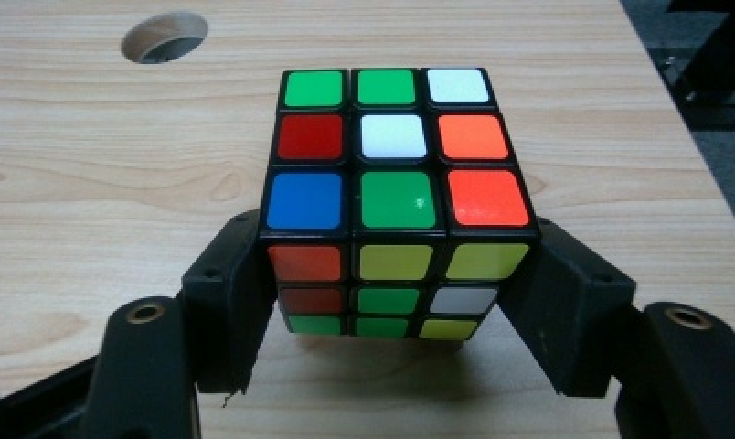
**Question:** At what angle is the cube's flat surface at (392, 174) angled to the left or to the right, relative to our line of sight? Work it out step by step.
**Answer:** Normal (right, down, forward): [0.02, -0.51, -0.86]
Result: 5 deg right

